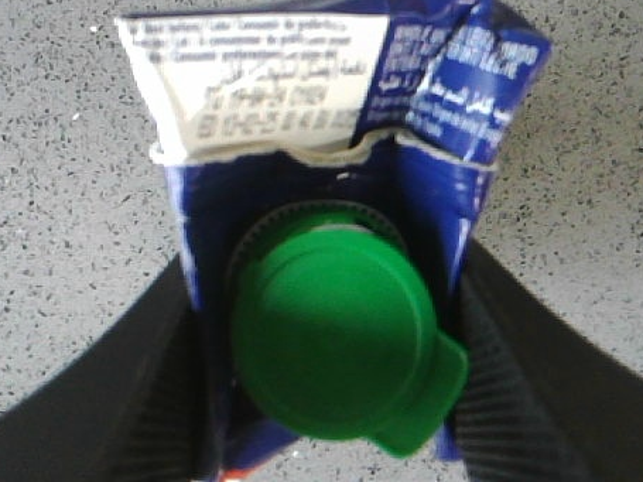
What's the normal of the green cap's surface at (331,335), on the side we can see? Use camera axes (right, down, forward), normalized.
(0.02, 0.22, -0.98)
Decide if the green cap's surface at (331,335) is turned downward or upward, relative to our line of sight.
Downward
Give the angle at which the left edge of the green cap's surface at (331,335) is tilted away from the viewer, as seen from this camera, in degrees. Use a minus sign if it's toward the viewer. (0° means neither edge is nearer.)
-2
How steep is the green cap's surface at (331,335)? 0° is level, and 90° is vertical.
10 degrees
